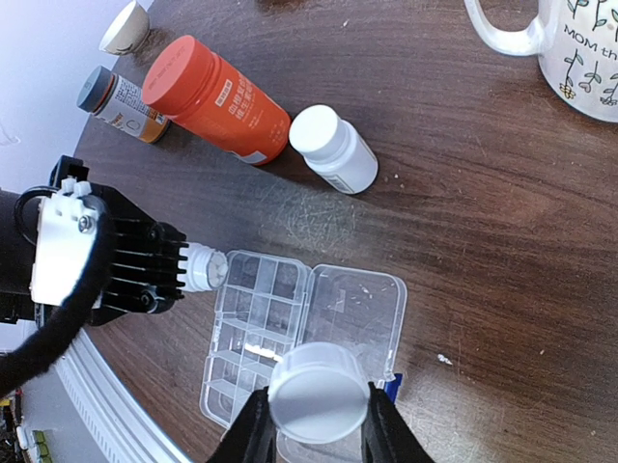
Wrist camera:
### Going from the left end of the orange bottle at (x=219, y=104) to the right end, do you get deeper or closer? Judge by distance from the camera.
Deeper

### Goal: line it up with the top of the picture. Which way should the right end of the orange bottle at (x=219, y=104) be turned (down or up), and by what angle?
Turn it 36° up

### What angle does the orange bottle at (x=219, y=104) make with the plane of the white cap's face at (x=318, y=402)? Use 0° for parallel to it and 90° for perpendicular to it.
52°

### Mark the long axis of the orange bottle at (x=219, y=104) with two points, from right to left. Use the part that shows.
(x=282, y=150) and (x=156, y=59)

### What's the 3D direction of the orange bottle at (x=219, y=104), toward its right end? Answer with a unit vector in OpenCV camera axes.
(0.53, 0.26, 0.81)

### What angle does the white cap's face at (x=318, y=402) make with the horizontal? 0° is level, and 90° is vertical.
35°

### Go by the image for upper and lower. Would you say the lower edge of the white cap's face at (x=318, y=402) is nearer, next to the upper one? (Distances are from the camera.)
No

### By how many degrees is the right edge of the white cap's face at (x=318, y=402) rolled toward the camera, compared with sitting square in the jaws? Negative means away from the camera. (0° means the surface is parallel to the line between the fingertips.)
-1

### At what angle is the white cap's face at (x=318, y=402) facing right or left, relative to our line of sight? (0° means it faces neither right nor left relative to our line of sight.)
1° right

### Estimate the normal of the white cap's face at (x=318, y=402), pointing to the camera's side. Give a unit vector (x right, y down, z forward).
(-0.01, 0.09, -1.00)

